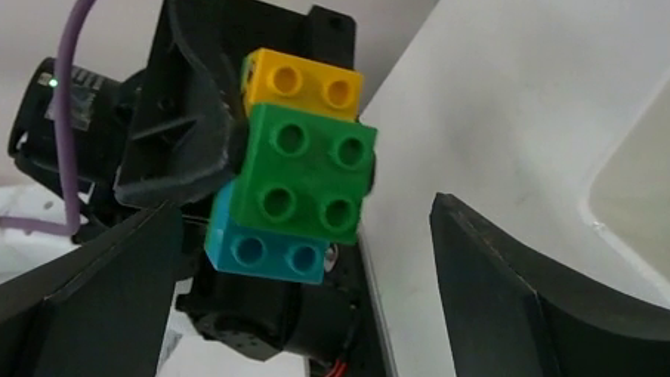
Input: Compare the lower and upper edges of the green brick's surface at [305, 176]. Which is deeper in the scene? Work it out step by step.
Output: Normal (right, down, forward): (0.24, 0.19, -0.95)
Result: the lower edge
